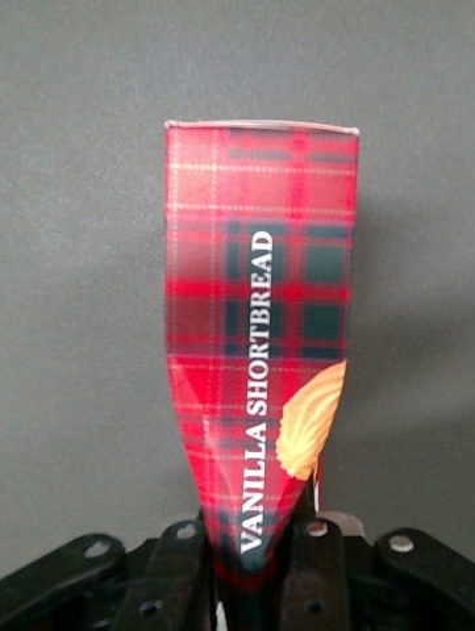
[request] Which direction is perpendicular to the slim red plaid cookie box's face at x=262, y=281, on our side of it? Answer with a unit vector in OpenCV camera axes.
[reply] x=-0.10, y=0.13, z=-0.99
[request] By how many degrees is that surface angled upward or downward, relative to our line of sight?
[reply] Down by 4 degrees.
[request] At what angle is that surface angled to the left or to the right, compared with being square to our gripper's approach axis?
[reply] Right by 1 degree.
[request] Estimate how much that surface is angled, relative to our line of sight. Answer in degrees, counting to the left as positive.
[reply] 3
